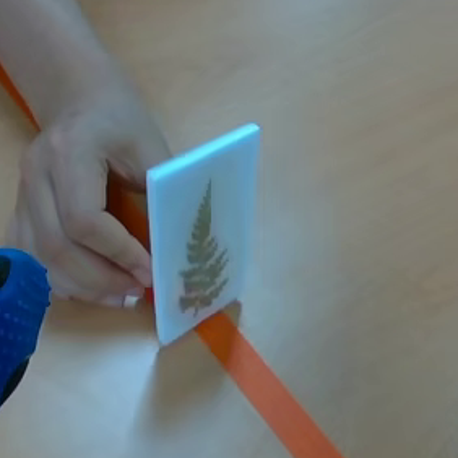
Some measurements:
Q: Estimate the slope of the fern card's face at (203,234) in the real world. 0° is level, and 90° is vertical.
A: 83°
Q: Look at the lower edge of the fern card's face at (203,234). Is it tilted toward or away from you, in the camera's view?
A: away from me
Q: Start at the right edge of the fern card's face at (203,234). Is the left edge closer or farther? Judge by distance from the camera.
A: closer
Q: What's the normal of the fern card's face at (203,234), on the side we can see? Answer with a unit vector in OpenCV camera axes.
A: x=0.64, y=0.56, z=-0.53
